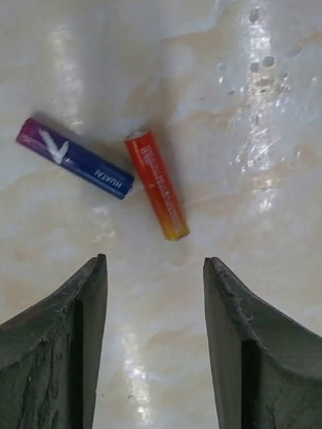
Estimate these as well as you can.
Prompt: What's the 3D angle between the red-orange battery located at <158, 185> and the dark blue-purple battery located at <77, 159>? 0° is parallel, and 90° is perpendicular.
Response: 37 degrees

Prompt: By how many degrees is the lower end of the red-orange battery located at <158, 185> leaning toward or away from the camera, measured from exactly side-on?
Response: 21 degrees away

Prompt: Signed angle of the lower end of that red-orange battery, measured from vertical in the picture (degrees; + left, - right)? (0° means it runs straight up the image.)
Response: -23

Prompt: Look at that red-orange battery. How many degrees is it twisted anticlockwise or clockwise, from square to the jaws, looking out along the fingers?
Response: 24 degrees anticlockwise

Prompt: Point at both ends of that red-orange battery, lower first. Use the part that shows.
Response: <180, 238> and <135, 132>

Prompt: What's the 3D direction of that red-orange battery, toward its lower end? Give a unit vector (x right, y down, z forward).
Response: x=0.36, y=0.84, z=0.40

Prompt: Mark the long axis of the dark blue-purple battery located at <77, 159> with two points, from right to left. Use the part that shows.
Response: <130, 189> and <21, 128>

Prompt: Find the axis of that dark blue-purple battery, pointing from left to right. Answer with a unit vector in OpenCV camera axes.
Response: x=0.85, y=0.46, z=0.26

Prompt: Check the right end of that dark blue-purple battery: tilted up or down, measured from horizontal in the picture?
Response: Down

